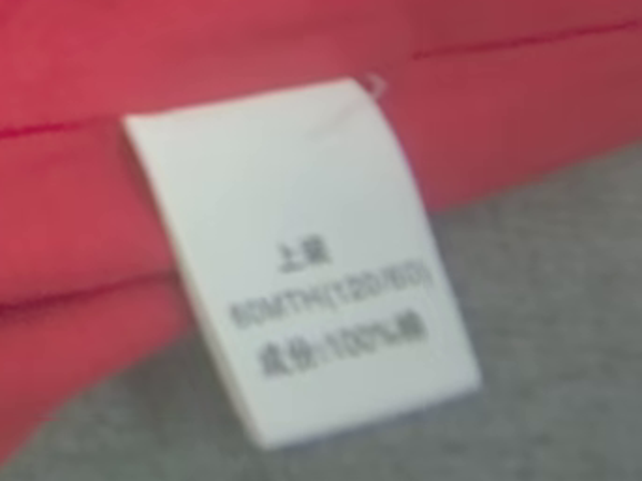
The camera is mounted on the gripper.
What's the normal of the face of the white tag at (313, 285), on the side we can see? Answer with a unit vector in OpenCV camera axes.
(0.45, -0.34, -0.83)
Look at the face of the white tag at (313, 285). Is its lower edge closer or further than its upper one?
closer
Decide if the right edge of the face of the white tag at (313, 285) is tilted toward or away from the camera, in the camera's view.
away from the camera
